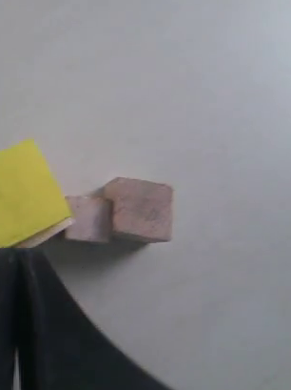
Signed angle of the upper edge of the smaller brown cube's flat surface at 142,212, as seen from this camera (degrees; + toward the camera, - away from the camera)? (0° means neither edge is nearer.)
-9
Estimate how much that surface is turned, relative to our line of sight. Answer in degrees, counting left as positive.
-19
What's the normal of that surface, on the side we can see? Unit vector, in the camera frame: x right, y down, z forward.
[0.33, -0.19, -0.93]
